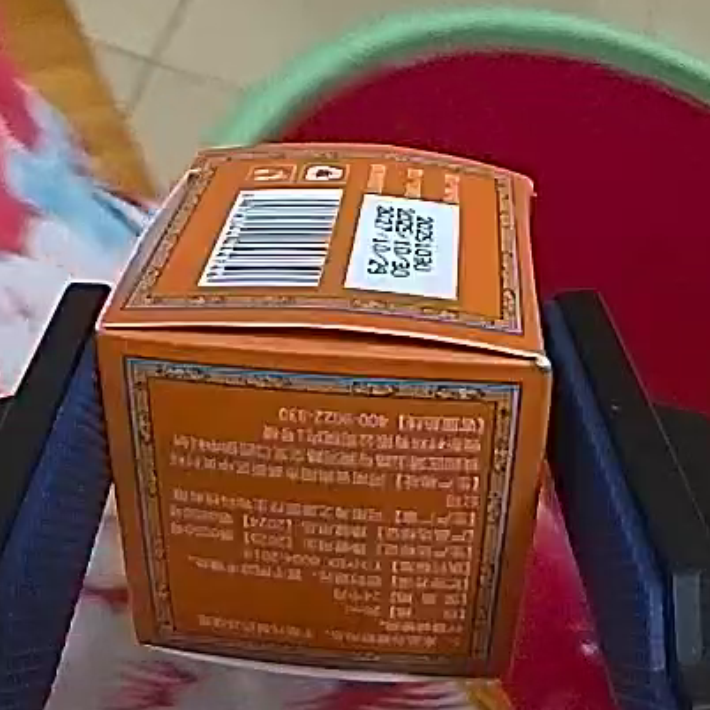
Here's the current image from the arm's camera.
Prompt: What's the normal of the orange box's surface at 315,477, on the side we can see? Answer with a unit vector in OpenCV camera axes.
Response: (-0.10, 0.51, -0.86)

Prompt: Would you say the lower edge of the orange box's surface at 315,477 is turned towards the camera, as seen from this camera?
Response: No.

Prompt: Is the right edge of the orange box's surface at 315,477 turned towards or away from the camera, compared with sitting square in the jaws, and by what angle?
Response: 7 degrees towards the camera.

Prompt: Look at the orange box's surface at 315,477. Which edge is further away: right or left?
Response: The left edge.

